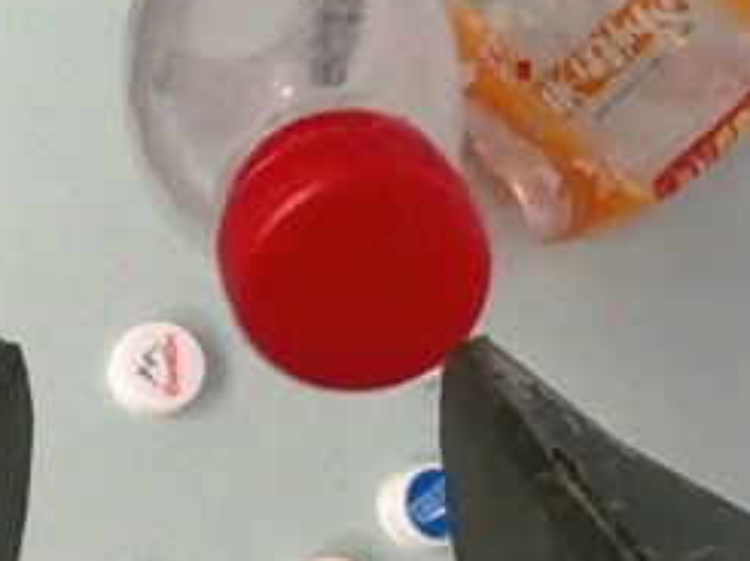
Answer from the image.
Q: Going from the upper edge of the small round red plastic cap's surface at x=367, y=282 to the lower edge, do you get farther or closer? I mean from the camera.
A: farther
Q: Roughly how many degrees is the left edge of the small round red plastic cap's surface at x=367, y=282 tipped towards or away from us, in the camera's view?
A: towards by 13°
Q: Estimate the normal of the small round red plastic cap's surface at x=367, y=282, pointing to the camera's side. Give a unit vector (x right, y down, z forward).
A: x=0.21, y=0.37, z=-0.90
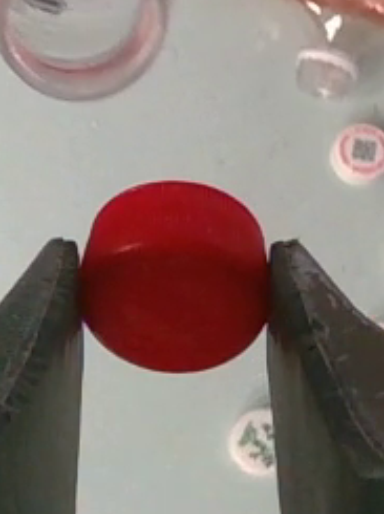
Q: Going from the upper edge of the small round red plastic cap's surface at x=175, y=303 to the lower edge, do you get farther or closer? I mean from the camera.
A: farther
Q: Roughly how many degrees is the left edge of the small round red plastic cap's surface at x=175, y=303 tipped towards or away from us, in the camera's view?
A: towards by 2°
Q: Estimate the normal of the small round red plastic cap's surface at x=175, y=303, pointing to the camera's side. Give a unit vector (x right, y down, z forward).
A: x=0.05, y=0.53, z=-0.85
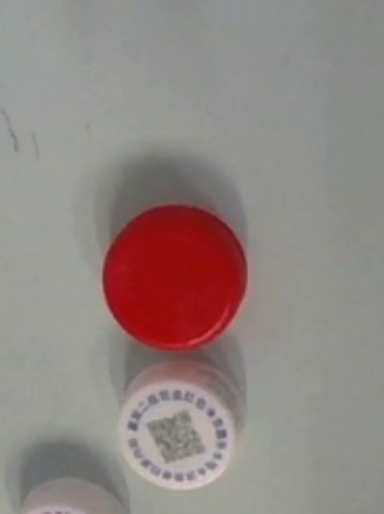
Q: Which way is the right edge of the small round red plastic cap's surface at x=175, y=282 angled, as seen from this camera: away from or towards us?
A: towards
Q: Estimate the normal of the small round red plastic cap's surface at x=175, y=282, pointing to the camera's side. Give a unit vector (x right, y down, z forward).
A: x=-0.13, y=0.12, z=-0.98
